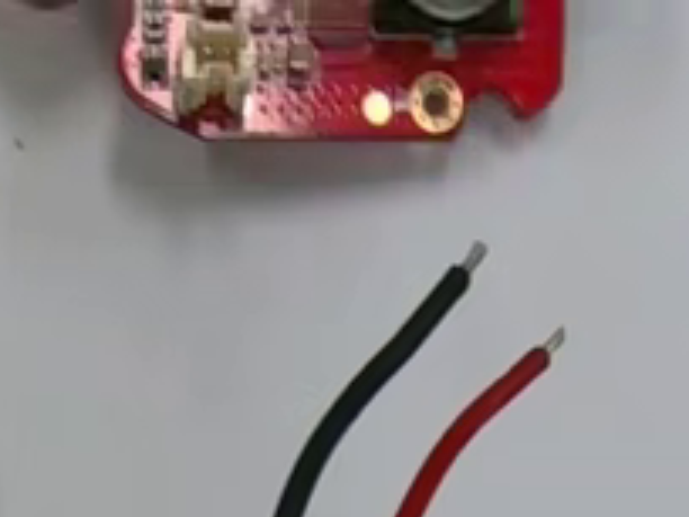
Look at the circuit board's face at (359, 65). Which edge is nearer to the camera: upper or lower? the lower edge
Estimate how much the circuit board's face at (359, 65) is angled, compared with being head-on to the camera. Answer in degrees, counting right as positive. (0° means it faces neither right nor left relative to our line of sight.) 11
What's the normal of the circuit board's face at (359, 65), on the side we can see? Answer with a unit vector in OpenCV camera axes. (0.18, -0.16, -0.97)
